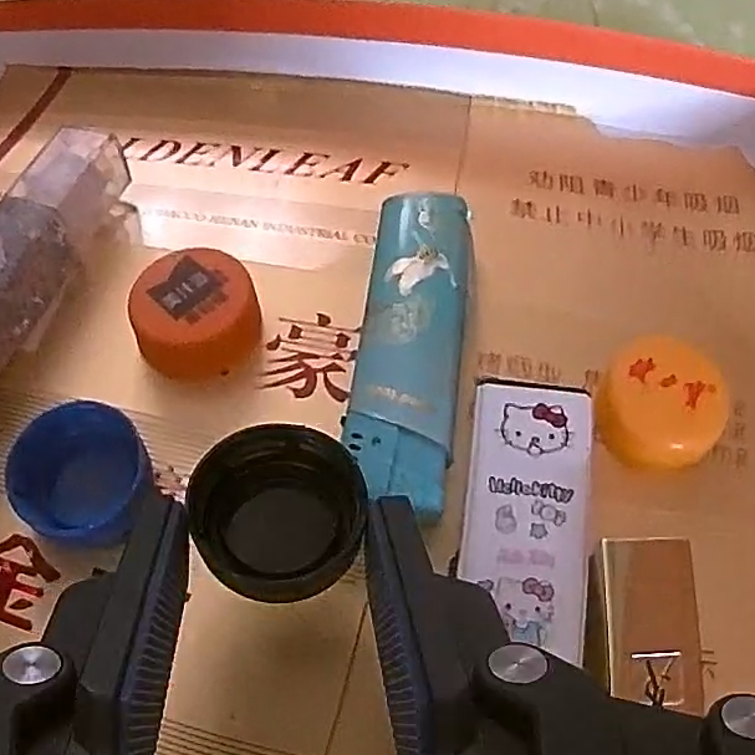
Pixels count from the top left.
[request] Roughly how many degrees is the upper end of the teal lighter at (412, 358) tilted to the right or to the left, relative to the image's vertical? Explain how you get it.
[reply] Ends: upper (431, 191); lower (388, 525)
Result: 7° to the right.
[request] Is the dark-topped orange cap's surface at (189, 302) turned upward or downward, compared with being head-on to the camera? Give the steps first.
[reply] Normal (right, down, forward): x=0.02, y=-0.49, z=-0.87
Result: Upward.
